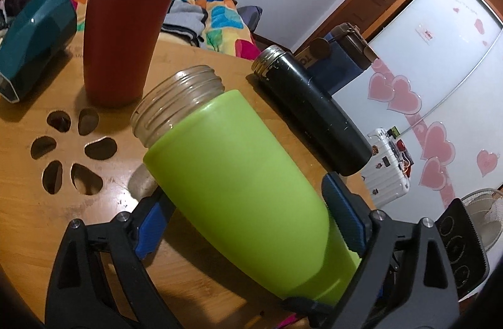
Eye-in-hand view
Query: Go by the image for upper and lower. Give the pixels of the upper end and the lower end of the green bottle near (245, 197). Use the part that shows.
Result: (160, 83) and (343, 295)
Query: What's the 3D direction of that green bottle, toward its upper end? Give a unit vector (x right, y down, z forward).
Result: (-0.61, -0.78, -0.18)
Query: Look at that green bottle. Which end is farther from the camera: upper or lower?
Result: the lower end
